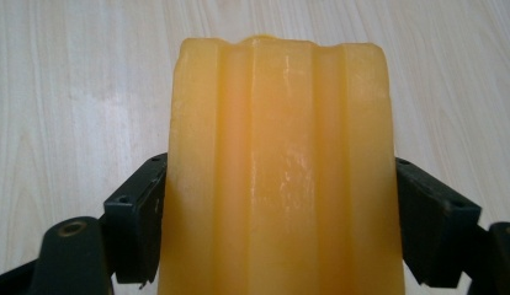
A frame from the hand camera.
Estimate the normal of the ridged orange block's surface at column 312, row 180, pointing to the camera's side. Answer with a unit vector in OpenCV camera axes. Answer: x=0.10, y=-0.14, z=-0.99
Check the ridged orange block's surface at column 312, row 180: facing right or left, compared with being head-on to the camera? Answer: Right
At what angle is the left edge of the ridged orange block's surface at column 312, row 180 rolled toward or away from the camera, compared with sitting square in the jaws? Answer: Toward the camera by 4°
